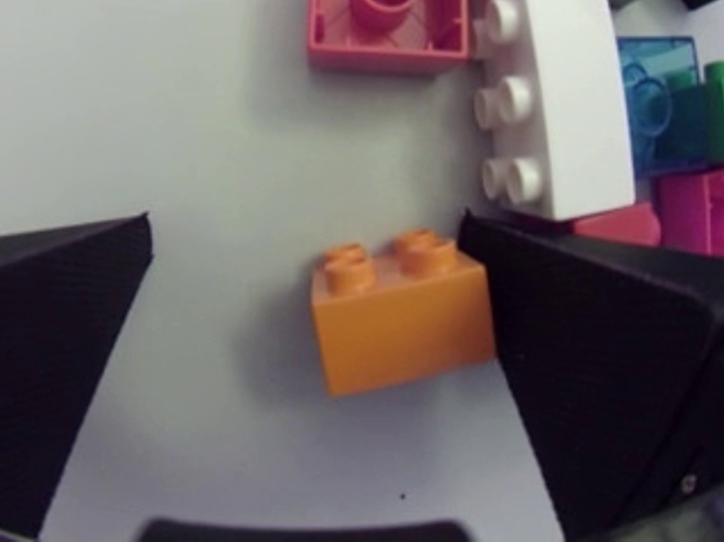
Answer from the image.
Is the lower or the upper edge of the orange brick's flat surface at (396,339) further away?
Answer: The lower edge.
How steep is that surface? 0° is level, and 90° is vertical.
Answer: 1°.
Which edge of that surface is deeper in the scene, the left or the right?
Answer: The right edge.
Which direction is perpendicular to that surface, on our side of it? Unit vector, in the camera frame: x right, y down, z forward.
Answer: (0.10, 0.20, -0.97)
